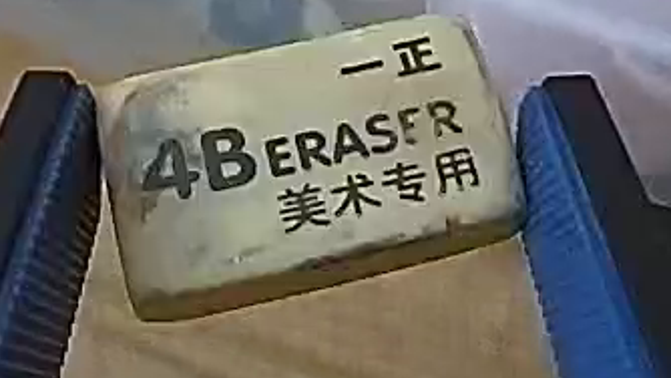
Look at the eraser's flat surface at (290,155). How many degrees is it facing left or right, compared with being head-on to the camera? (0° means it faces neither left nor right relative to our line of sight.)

Right by 1°

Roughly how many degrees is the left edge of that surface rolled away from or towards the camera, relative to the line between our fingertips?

Towards the camera by 1°

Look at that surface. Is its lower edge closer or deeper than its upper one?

Closer

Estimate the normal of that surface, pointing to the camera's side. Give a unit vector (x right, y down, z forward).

[0.05, -0.31, -0.95]

